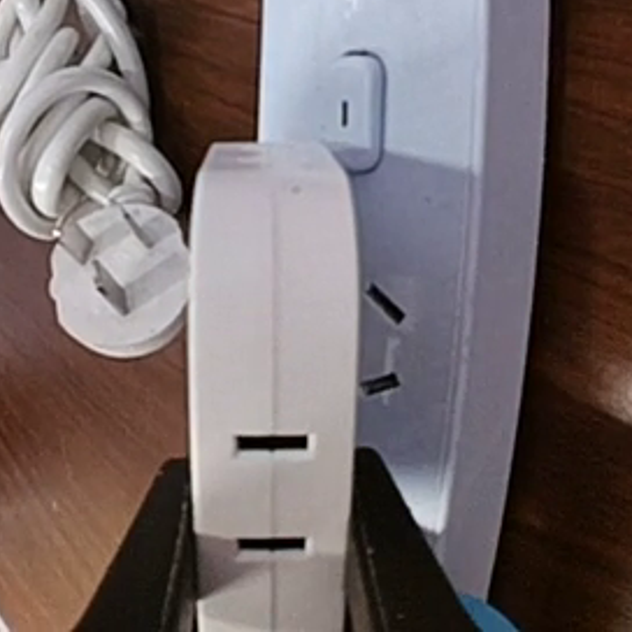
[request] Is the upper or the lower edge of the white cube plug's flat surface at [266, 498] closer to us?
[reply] upper
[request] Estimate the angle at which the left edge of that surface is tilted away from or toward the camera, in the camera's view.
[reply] 2 degrees toward
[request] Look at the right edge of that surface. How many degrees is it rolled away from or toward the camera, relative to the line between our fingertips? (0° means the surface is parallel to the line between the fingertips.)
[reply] 1 degree away
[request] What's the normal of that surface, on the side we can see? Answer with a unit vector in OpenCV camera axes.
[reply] x=0.09, y=0.29, z=-0.95
